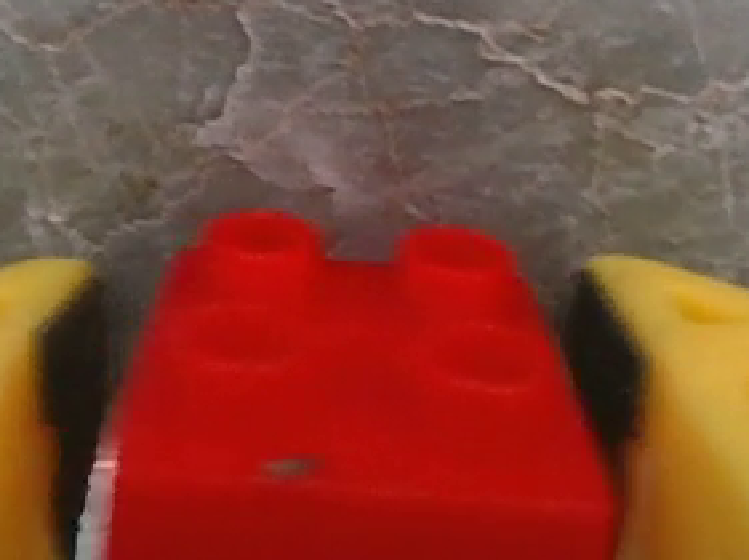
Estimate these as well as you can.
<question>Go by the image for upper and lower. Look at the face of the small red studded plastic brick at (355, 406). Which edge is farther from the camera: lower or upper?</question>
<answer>the upper edge</answer>
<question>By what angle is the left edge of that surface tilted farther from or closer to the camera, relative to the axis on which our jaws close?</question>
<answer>5° closer to the camera</answer>
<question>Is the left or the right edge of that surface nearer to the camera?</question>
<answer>the left edge</answer>
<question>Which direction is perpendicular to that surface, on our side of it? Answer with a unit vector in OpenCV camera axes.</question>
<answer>(0.11, -0.79, -0.61)</answer>
